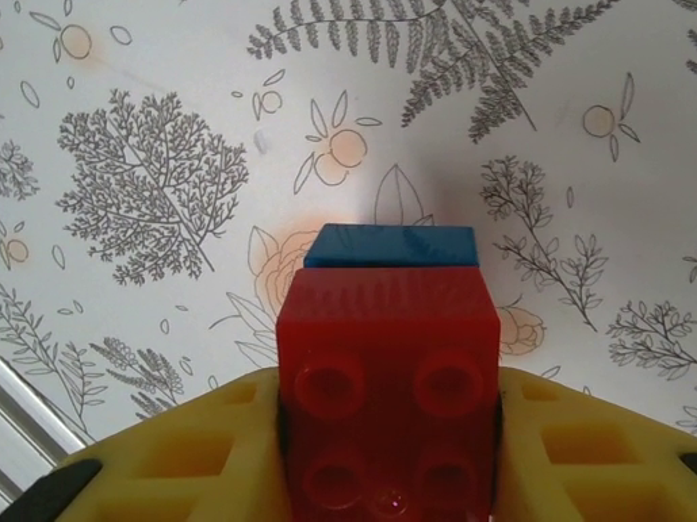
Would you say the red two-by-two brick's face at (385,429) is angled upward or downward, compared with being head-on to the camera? Downward.
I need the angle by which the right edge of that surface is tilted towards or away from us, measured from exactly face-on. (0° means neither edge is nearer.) 0°.
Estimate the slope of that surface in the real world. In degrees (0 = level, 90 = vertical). 10°.
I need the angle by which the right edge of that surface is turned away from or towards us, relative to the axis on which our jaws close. Towards us by 1°.
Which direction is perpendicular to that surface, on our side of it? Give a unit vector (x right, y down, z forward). (-0.07, 0.27, -0.96)
